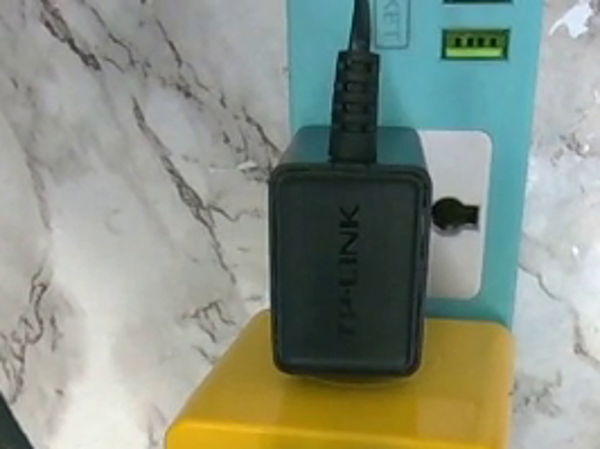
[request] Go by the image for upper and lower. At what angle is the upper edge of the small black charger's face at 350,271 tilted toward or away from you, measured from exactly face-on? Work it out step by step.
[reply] Normal (right, down, forward): (-0.10, 0.19, -0.98)
Result: 14 degrees toward
